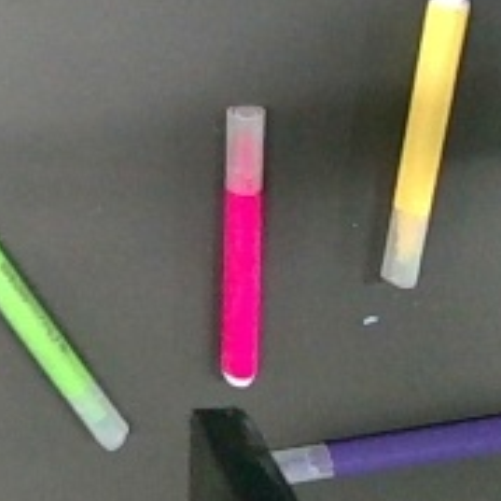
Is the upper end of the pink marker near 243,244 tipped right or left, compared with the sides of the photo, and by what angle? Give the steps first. Ends: upper 245,107; lower 240,385
Result: Right by 1 deg.
